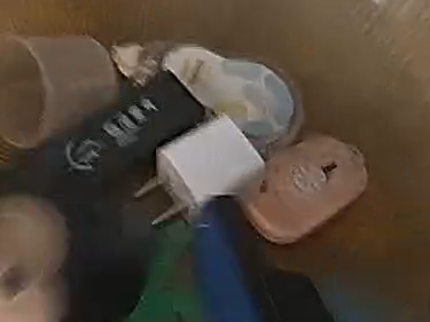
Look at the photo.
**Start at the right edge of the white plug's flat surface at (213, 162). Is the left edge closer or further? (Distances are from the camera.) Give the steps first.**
Normal (right, down, forward): (0.27, -0.38, -0.88)
Result: closer

